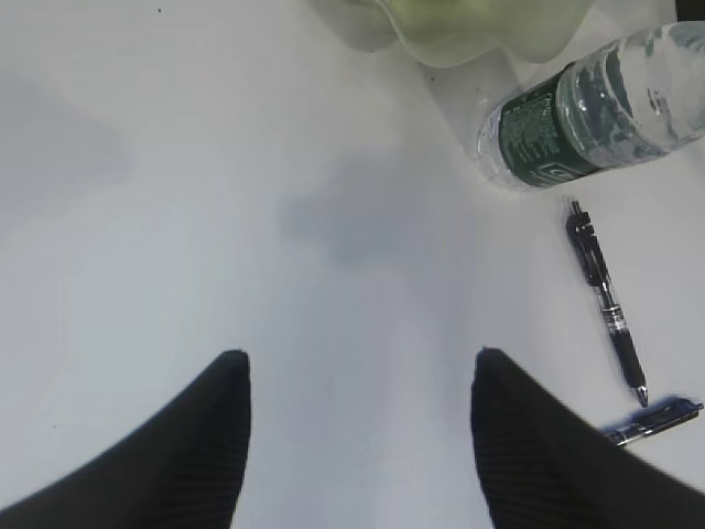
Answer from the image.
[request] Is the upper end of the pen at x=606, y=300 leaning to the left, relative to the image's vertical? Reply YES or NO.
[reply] YES
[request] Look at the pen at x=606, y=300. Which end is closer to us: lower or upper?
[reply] upper
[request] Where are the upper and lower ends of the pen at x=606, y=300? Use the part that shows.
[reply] x=569, y=202 and x=646, y=406
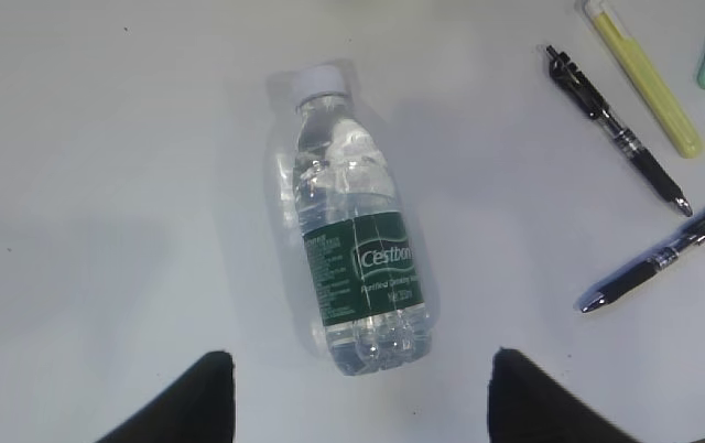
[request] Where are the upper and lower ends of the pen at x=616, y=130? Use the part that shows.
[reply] x=544, y=50 and x=691, y=214
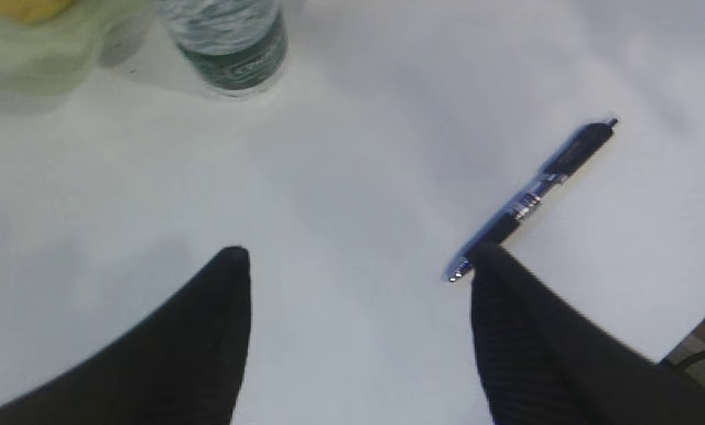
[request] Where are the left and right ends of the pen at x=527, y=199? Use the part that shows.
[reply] x=445, y=277 and x=614, y=117
